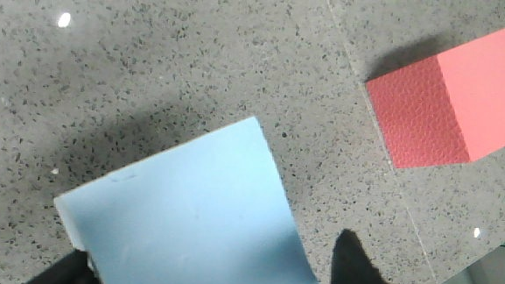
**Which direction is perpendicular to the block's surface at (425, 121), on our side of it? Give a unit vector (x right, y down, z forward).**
[-0.87, 0.34, -0.36]

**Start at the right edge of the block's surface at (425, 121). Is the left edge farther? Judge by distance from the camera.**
yes

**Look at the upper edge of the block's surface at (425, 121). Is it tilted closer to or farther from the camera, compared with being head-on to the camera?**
closer to the camera

